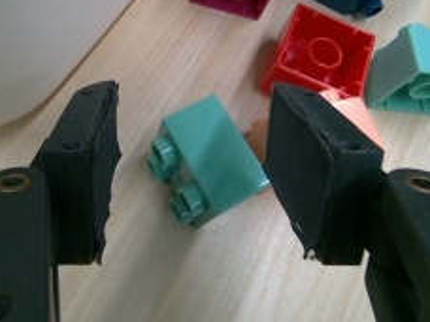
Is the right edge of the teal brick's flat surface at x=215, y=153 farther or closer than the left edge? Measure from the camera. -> Farther
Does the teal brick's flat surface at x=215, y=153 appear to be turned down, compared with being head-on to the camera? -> No
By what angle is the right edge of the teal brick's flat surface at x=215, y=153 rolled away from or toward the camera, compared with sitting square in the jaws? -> 4 degrees away
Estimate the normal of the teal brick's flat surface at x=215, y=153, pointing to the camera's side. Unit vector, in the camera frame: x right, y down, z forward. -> x=0.19, y=-0.28, z=-0.94
